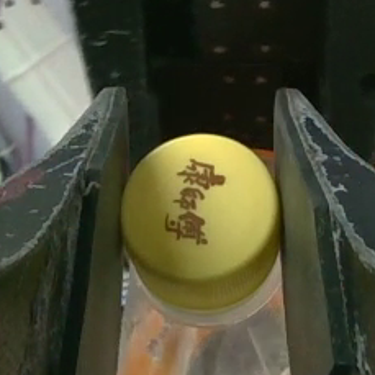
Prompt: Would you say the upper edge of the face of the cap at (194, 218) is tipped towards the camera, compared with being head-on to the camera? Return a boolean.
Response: false

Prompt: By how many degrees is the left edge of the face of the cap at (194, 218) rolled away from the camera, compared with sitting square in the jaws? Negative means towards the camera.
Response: 6

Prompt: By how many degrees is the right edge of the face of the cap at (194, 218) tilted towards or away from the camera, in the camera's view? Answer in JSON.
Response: {"direction": "towards", "degrees": 8}

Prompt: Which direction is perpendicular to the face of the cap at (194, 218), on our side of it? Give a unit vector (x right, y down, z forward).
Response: x=-0.14, y=-0.33, z=-0.93

